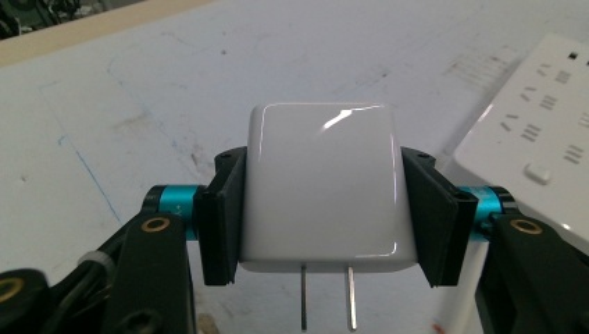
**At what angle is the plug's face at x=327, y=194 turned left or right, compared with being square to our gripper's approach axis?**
3° left

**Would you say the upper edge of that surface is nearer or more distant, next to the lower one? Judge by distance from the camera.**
more distant

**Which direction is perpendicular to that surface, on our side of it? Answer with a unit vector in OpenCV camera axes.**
[-0.03, -0.41, -0.91]

